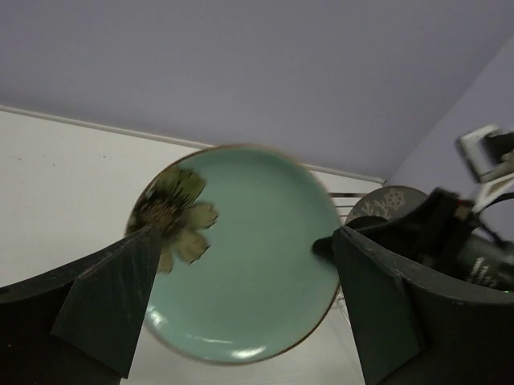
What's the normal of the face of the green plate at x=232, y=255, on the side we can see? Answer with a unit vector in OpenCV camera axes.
x=0.17, y=-0.02, z=-0.99
